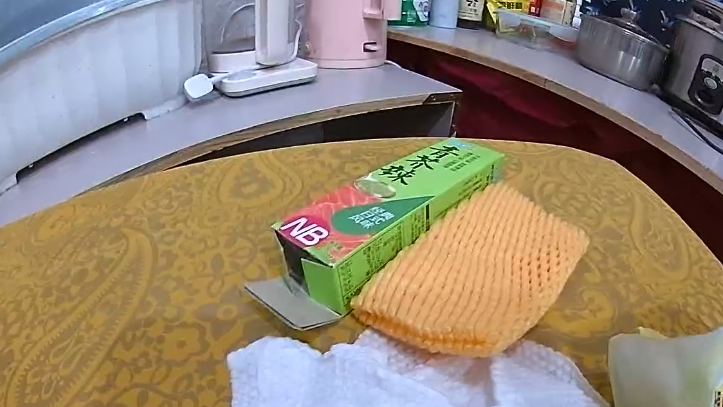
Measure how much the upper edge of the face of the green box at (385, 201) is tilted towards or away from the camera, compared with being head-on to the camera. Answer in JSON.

{"direction": "away", "degrees": 57}

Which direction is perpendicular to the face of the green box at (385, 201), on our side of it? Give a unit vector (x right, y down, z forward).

(0.02, -0.83, -0.55)

